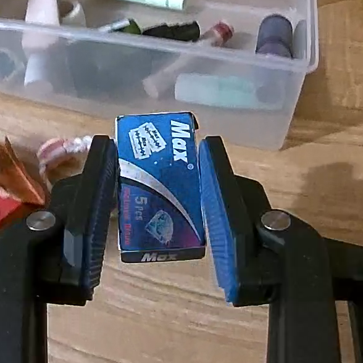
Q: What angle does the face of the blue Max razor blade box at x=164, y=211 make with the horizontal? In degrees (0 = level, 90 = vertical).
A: 18°
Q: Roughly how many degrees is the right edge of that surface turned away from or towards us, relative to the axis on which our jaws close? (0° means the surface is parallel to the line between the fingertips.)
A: 2° away
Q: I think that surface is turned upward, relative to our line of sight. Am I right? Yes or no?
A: yes
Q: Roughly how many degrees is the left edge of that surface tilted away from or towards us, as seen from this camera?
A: 4° towards
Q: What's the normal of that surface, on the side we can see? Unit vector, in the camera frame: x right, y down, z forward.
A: (0.10, -0.26, -0.96)
